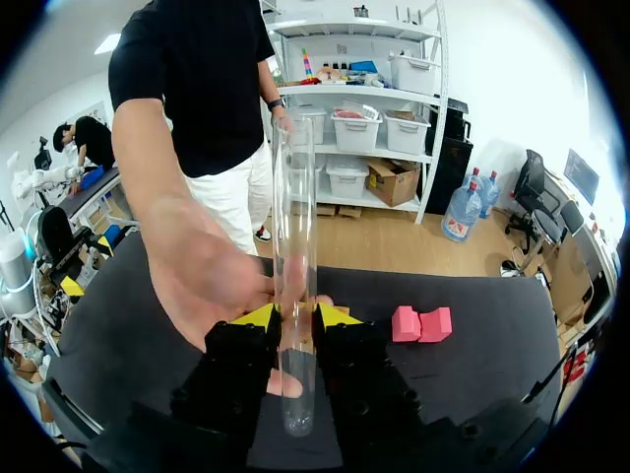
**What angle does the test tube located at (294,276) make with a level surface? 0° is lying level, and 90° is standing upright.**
46°.

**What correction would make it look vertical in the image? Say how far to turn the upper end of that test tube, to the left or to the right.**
Turn it to the right by 1°.

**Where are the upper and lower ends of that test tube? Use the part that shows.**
(294,113) and (299,436)

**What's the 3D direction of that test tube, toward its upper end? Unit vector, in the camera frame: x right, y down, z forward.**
(-0.01, -1.00, 0.01)

